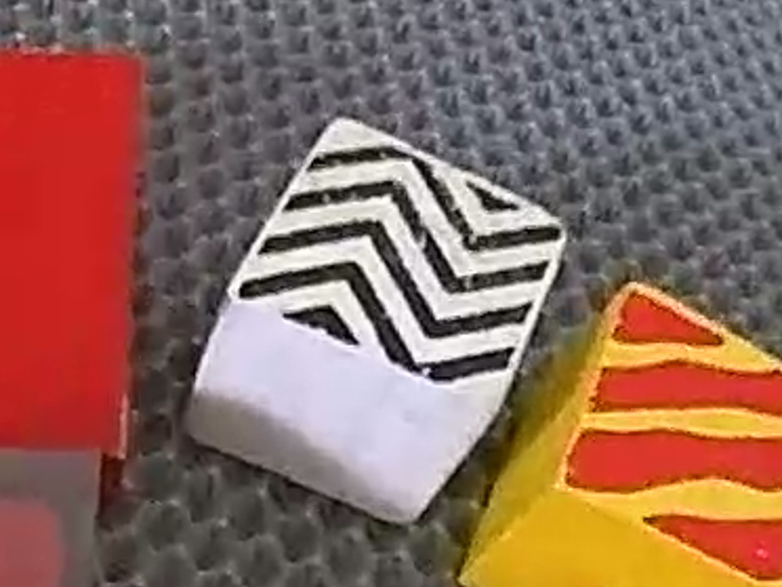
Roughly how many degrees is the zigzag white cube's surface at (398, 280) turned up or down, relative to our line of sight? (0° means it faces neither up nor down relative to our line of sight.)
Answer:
29 deg up
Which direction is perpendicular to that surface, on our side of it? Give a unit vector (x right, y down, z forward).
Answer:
[0.25, -0.47, -0.85]
